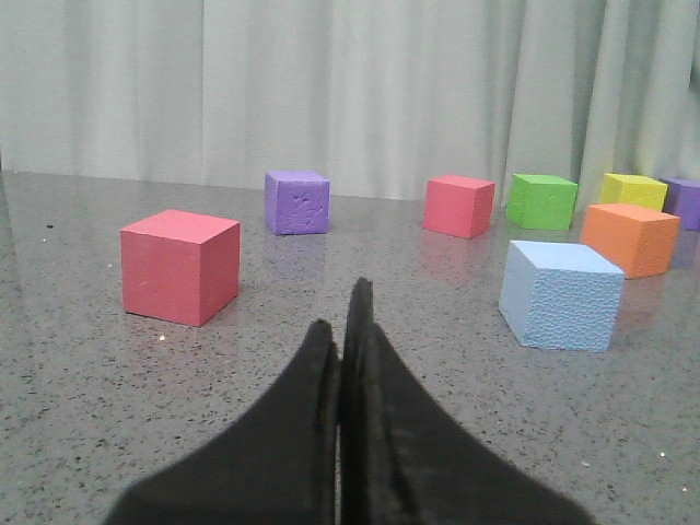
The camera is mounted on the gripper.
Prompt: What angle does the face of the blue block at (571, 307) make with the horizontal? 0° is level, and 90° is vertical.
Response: 89°

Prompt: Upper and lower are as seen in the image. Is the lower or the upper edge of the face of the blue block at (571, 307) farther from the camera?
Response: lower

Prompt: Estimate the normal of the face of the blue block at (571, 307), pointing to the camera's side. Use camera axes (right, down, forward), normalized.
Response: (-0.01, 0.33, -0.94)

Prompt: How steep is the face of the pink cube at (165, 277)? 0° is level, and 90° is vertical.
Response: 90°

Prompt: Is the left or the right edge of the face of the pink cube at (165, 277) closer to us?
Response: right

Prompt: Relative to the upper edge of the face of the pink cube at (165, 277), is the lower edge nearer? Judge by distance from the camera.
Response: no

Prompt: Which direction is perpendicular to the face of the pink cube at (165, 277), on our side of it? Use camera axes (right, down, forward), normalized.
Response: (-0.24, 0.31, -0.92)

